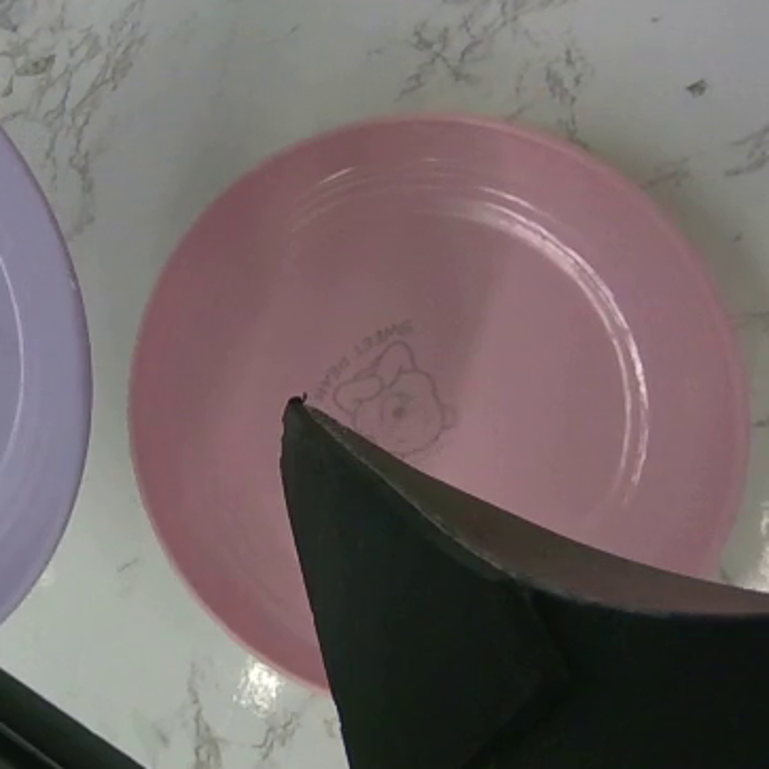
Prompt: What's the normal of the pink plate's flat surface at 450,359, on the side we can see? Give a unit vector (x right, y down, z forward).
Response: (-0.22, 0.03, -0.98)

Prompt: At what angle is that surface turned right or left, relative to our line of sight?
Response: 9° left

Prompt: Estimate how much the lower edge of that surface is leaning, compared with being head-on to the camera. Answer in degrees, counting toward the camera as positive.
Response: 0

